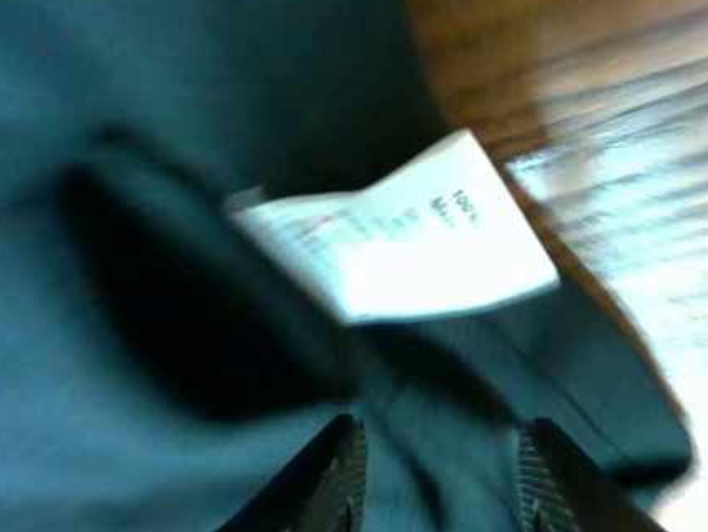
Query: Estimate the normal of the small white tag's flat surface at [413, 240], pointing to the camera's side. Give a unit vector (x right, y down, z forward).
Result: x=-0.13, y=0.66, z=-0.74
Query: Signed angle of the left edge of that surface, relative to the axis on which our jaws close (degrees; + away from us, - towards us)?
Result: 0
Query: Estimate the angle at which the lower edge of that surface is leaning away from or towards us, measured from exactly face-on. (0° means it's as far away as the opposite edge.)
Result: 39 degrees away from us
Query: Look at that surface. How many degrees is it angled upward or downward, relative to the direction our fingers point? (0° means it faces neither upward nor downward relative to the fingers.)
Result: 15 degrees downward
